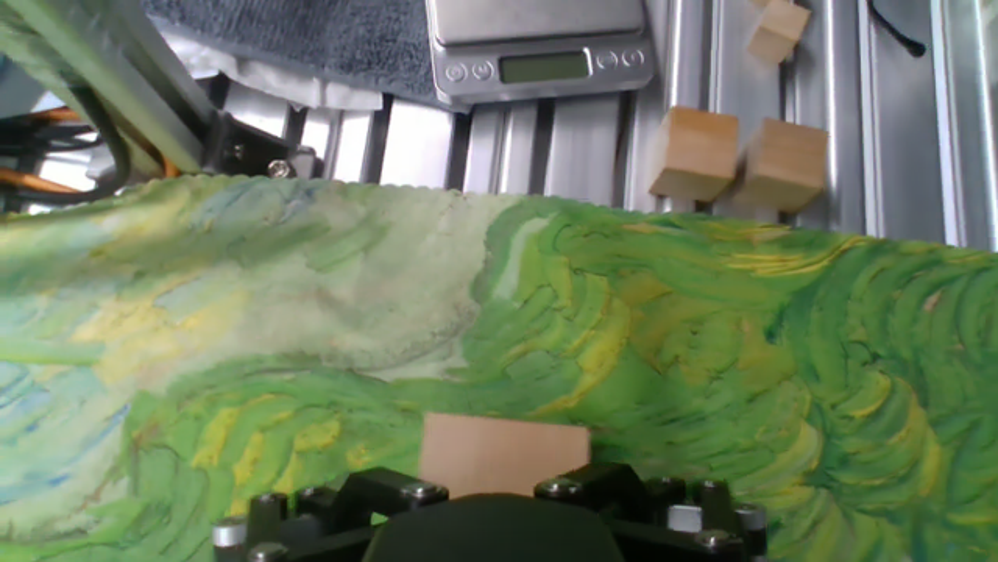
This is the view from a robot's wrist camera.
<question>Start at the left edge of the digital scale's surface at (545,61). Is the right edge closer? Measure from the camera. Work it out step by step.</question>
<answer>Normal (right, down, forward): (0.07, -0.04, -1.00)
Result: nope</answer>
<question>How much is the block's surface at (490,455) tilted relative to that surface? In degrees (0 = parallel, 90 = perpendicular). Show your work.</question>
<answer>Normal (right, down, forward): (0.03, -0.28, -0.96)
Other normal: (0.07, -0.04, -1.00)
Result: 14°</answer>
